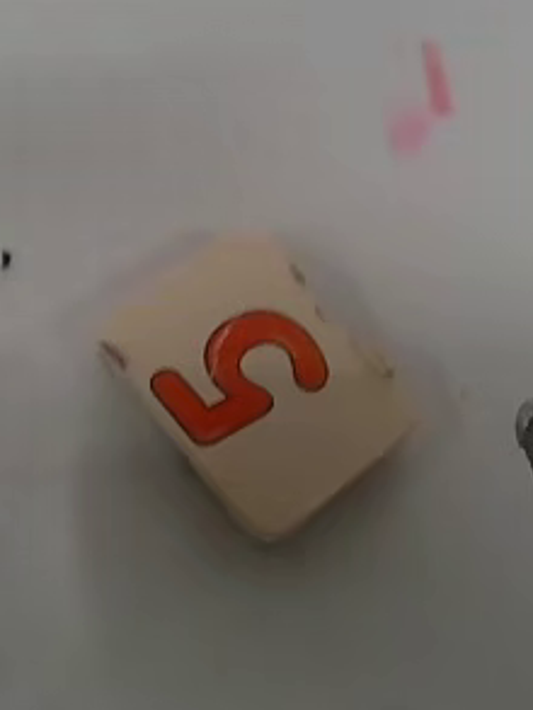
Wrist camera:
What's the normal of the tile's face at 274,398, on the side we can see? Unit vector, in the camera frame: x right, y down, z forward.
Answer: [0.20, -0.42, -0.88]
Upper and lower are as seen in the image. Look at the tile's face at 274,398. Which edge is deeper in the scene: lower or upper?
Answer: the upper edge
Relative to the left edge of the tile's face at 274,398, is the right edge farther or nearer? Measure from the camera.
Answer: farther
